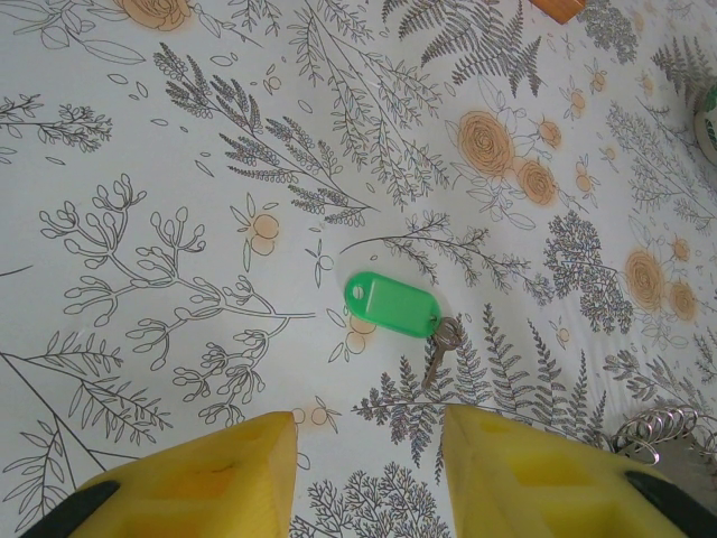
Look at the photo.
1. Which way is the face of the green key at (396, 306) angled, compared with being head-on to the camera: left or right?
right
